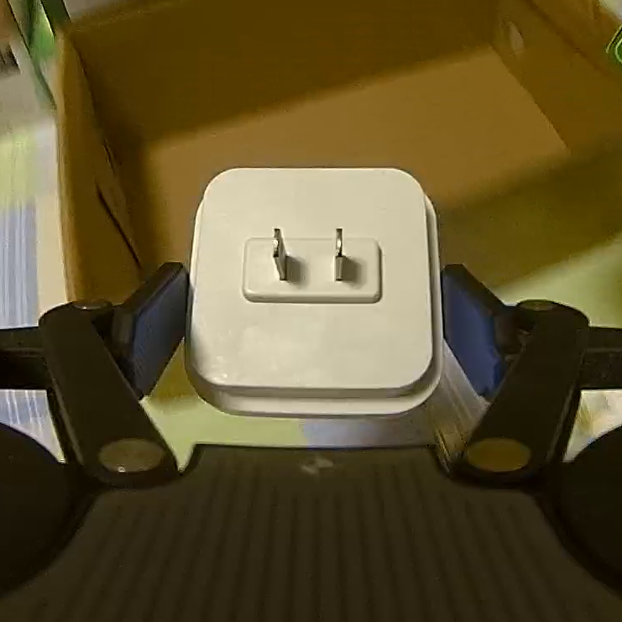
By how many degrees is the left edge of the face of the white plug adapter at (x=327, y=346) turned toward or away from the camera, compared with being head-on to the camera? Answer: 0°
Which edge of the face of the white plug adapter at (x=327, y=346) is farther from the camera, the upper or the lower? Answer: upper
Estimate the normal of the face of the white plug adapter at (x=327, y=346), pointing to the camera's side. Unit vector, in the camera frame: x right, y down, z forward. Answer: (-0.02, -0.29, -0.96)
